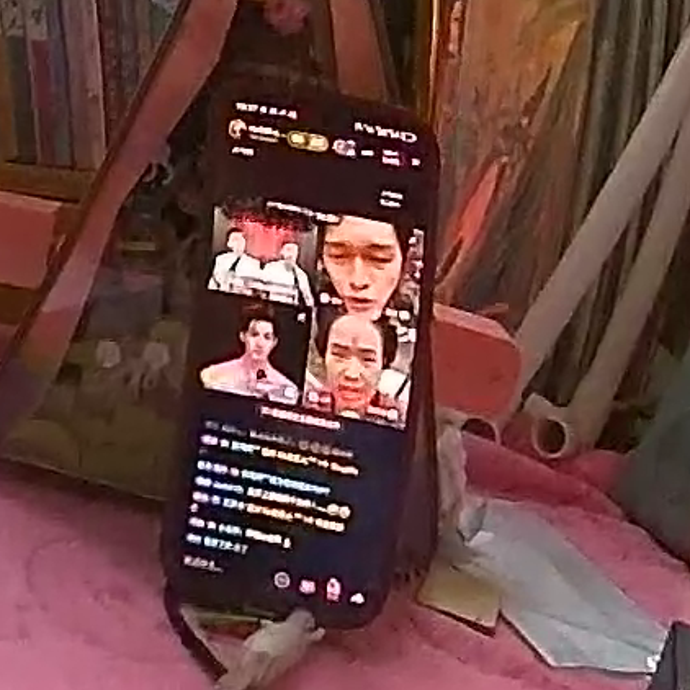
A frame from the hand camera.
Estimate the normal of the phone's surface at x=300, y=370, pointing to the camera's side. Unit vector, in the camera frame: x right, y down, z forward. x=0.11, y=-0.08, z=-0.99
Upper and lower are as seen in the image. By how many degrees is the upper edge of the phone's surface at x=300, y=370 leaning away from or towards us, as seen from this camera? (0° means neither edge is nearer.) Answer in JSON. {"direction": "away", "degrees": 3}
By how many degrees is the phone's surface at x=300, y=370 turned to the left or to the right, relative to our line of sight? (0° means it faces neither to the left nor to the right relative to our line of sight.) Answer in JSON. {"direction": "right", "degrees": 4}
